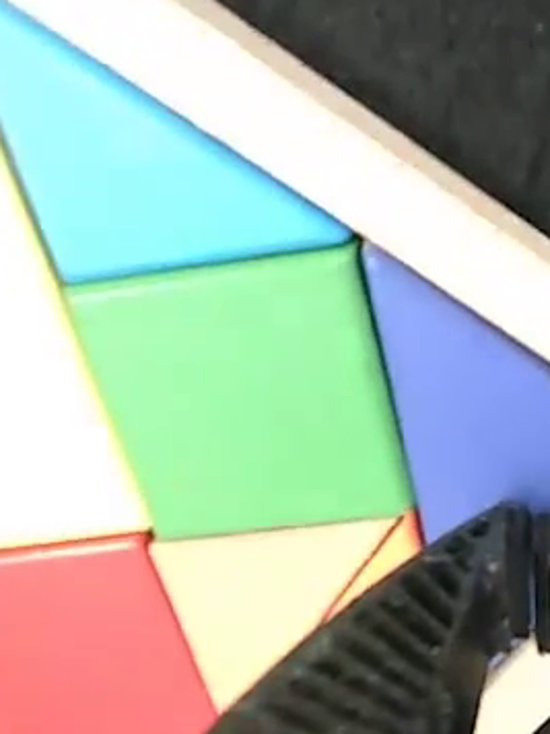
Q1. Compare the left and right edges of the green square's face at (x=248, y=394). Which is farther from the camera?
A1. The left edge

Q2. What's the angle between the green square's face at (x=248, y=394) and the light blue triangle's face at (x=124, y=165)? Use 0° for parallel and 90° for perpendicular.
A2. 1°

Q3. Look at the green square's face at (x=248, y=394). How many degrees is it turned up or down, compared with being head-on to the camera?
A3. Down by 25°

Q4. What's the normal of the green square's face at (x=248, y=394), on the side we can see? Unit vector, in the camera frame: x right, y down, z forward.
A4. (-0.32, 0.38, -0.87)

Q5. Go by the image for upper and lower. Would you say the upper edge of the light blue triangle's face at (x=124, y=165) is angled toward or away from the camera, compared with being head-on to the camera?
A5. Toward the camera

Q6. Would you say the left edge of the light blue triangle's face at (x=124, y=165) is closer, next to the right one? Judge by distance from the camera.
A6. No

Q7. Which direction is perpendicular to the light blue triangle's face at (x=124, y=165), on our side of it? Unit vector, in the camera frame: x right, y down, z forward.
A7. (-0.32, 0.39, -0.87)

